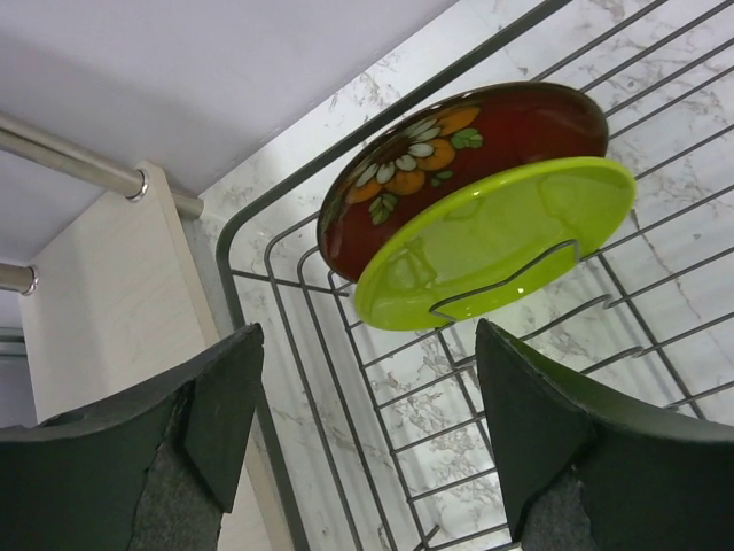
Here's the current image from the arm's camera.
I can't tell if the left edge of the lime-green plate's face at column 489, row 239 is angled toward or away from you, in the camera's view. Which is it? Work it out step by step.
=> Normal (right, down, forward): [0.26, 0.81, -0.52]
Result: Toward me
